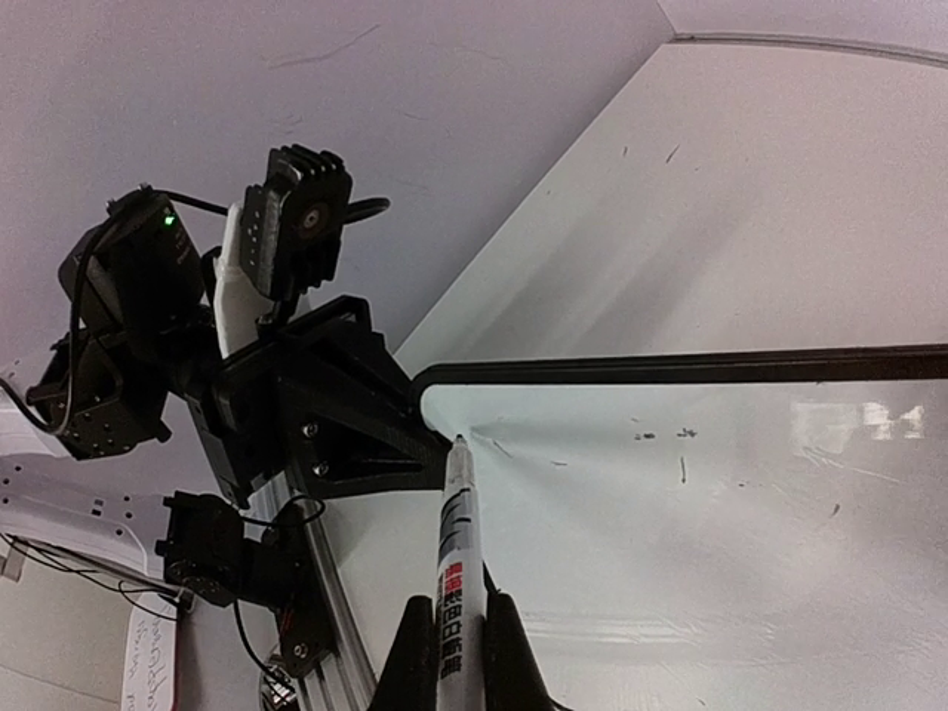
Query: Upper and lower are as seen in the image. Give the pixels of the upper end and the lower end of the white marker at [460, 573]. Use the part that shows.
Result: [459, 436] and [462, 710]
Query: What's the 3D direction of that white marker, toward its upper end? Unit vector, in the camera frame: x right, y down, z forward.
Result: [-0.03, -0.28, 0.96]
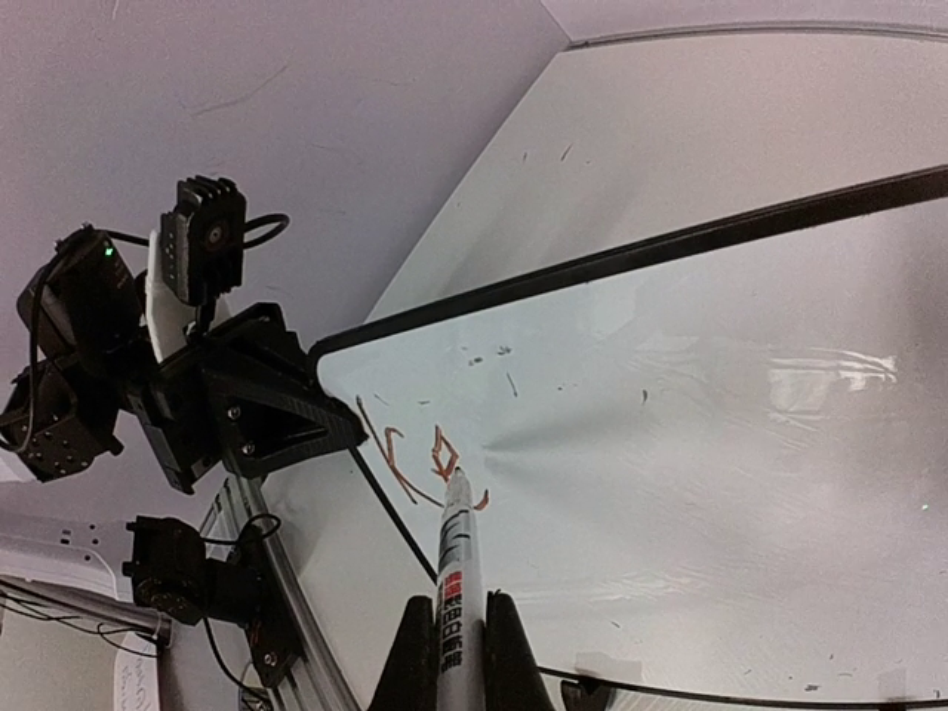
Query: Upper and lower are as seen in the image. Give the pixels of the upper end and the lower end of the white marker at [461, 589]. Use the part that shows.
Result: [459, 468] and [463, 710]
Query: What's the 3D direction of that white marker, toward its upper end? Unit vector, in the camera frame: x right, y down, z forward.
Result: [-0.03, -0.18, 0.98]
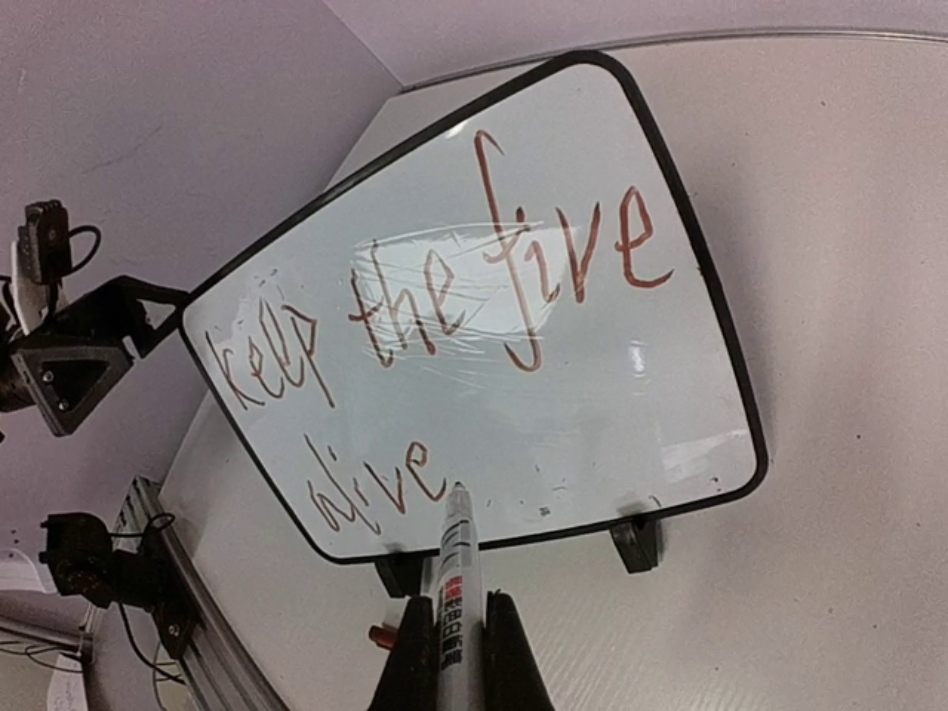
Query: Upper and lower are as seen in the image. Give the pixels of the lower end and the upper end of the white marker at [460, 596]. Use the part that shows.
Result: [460, 710] and [460, 483]
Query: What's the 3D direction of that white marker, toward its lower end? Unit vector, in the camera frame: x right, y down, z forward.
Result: [0.03, 0.06, -1.00]
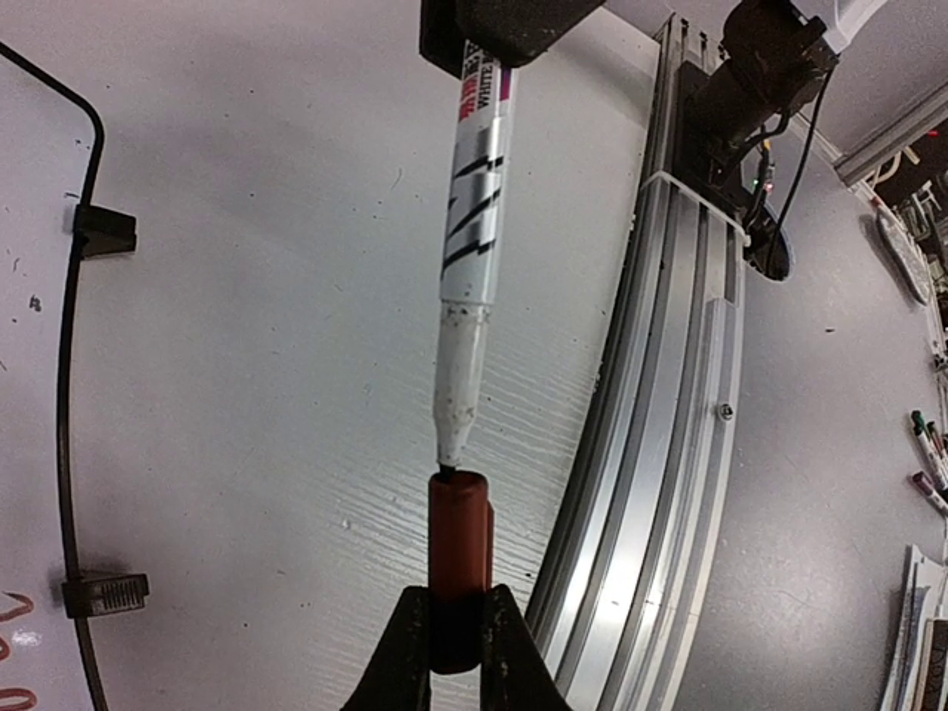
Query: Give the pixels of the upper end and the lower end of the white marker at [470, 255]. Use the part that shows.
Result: [493, 44] and [447, 466]
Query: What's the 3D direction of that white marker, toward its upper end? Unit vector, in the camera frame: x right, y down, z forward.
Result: [0.11, -0.98, -0.14]
